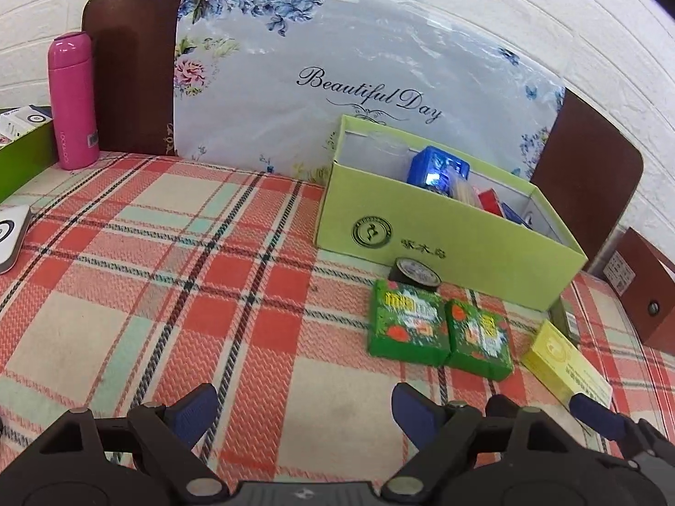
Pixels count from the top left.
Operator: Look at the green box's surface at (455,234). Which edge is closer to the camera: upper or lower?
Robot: Upper.
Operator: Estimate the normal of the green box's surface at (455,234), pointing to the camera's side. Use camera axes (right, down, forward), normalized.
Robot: (-0.09, 0.63, -0.78)
